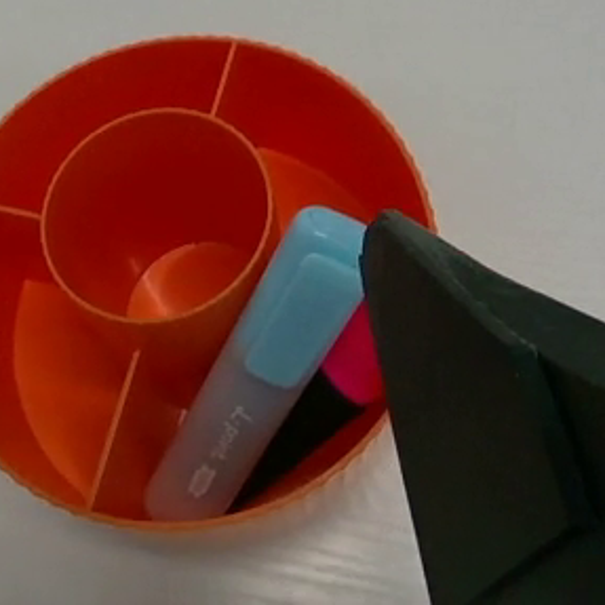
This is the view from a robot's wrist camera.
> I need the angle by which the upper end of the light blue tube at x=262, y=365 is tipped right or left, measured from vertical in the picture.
Right by 29 degrees.
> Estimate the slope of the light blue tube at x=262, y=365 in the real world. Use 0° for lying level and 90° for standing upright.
46 degrees.
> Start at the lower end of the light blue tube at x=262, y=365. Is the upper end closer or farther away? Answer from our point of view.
Closer.
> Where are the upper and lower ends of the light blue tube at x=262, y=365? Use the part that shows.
x=346, y=213 and x=171, y=530
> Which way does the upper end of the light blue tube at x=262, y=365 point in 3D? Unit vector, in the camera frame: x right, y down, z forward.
x=0.42, y=-0.74, z=-0.52
